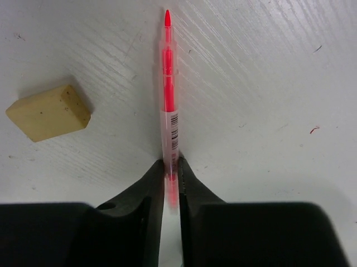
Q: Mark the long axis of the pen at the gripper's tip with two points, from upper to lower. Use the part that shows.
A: column 166, row 10 and column 170, row 207
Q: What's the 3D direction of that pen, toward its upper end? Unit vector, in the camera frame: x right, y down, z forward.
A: (0.00, -0.84, -0.54)
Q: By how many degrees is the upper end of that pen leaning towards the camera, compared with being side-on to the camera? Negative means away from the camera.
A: 34
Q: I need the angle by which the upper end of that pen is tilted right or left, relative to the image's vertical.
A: left by 1 degree
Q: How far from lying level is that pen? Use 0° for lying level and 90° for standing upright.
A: 6 degrees
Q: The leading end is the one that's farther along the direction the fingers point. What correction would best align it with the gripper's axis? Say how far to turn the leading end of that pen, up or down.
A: turn it down by 73 degrees
